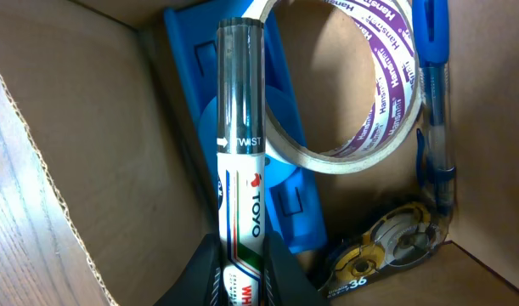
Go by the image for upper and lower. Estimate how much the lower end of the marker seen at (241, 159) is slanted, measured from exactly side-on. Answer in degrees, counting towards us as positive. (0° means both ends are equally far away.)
-7
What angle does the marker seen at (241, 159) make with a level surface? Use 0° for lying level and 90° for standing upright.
8 deg
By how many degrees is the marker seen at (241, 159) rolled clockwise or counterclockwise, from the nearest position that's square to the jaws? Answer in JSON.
{"direction": "CCW", "degrees": 1}
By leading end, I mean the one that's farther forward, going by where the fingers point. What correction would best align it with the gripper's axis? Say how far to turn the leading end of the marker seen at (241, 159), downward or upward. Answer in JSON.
{"turn": "down", "degrees": 70}
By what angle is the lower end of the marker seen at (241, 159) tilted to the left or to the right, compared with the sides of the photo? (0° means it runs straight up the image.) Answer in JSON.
{"direction": "none", "degrees": 0}
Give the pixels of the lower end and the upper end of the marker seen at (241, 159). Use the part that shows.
(242, 304) and (241, 18)
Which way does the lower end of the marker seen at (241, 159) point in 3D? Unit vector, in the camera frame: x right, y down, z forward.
x=0.00, y=1.00, z=0.08
